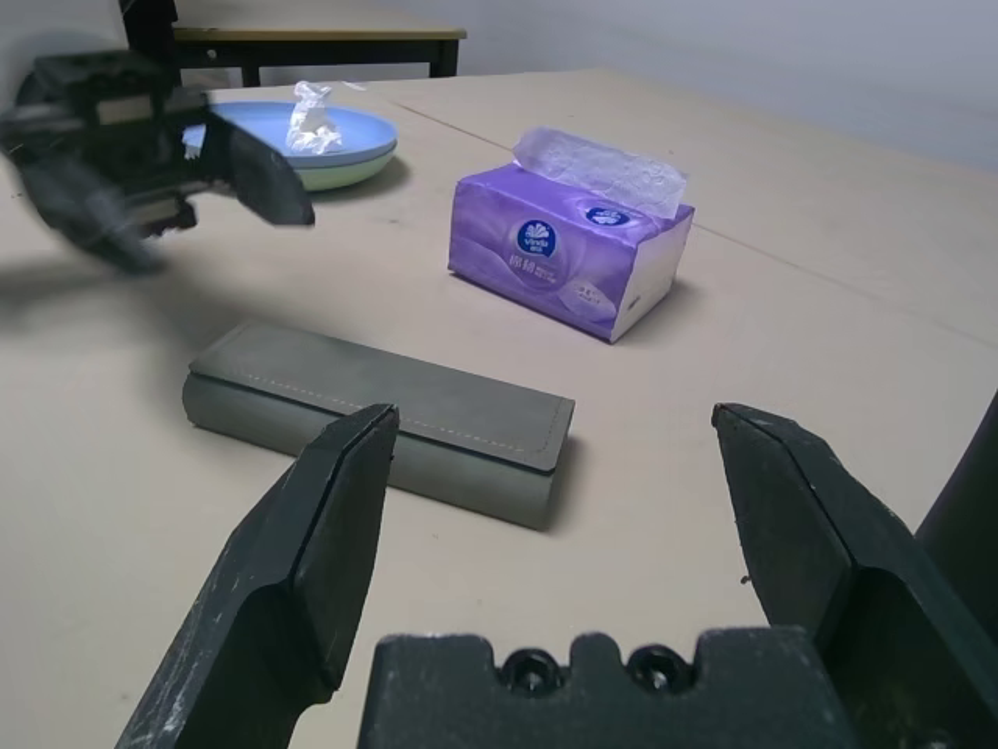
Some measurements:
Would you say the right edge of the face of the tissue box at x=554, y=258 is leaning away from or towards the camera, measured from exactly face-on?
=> towards
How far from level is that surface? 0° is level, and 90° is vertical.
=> 87°
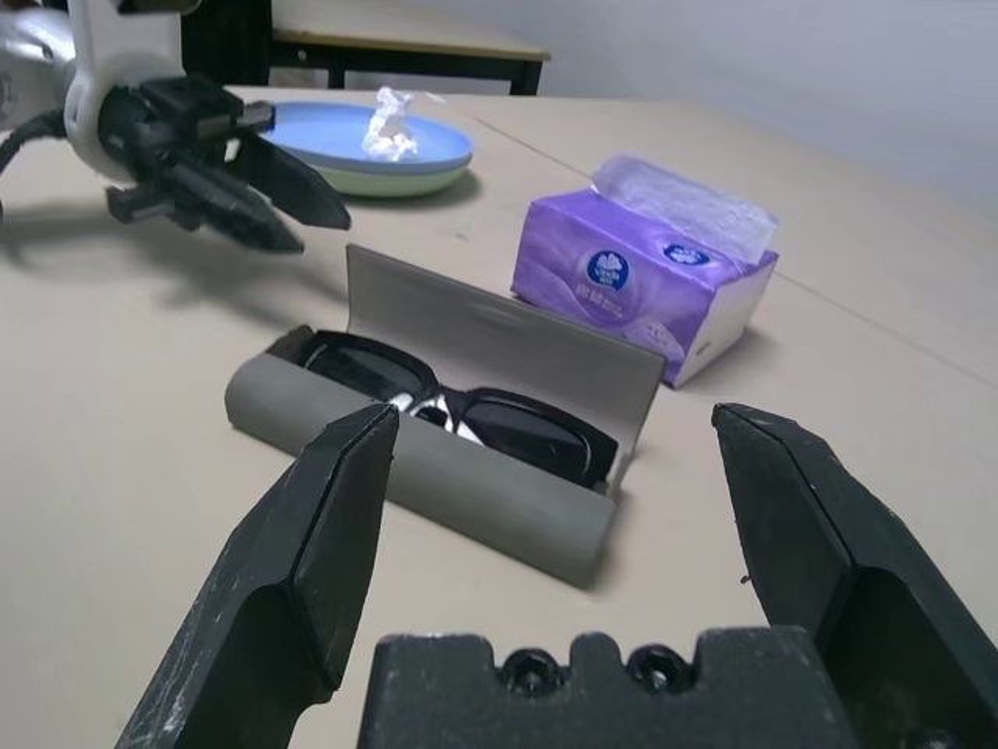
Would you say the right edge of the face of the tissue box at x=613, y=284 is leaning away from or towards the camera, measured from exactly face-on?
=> towards
